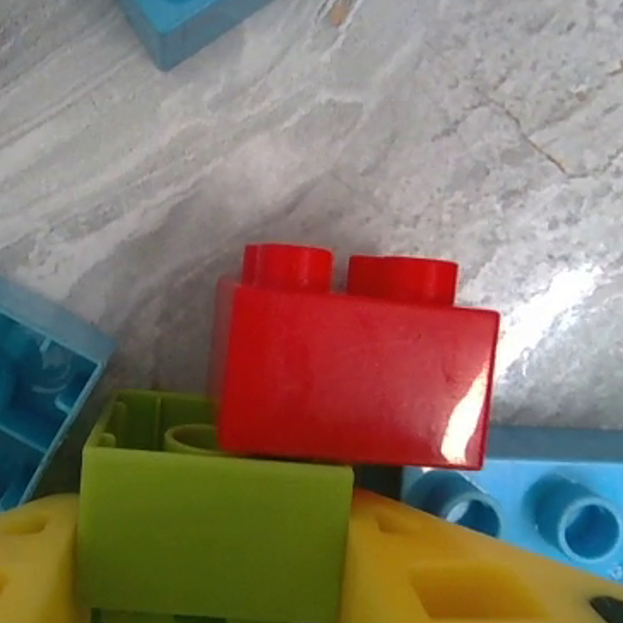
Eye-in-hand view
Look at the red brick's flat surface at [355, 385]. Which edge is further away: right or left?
right

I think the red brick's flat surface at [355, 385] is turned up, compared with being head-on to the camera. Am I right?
no

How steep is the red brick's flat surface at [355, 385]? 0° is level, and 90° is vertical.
2 degrees

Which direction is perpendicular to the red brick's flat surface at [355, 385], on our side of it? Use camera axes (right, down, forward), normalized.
[0.24, 0.09, -0.97]

